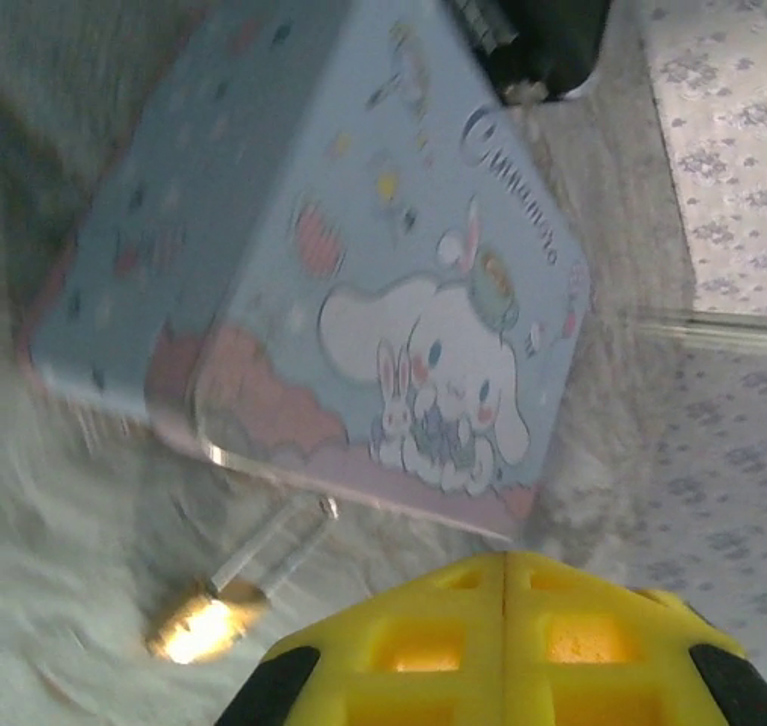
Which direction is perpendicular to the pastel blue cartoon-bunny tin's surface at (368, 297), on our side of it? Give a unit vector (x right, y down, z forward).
x=0.77, y=0.12, z=-0.63
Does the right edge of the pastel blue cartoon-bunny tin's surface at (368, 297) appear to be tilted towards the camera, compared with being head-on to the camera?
No.
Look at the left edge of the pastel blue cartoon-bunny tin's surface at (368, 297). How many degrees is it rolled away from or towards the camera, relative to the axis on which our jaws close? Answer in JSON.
{"direction": "towards", "degrees": 61}
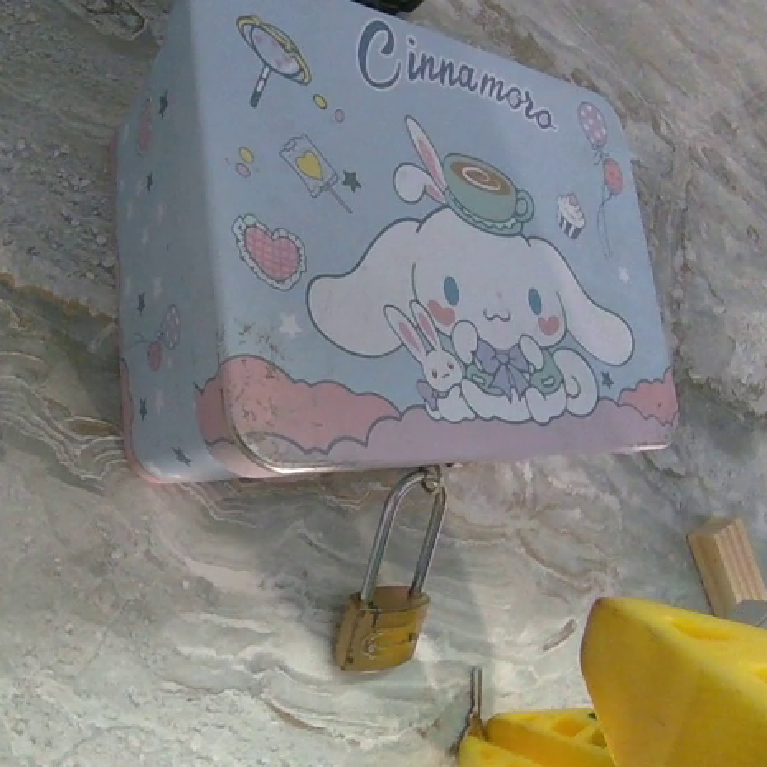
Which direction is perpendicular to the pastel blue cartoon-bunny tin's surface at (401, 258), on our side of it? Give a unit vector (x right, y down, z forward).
x=0.64, y=-0.20, z=-0.74
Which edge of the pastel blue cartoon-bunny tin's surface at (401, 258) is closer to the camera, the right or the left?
Left.
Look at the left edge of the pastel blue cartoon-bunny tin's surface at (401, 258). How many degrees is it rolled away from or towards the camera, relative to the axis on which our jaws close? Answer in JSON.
{"direction": "towards", "degrees": 29}
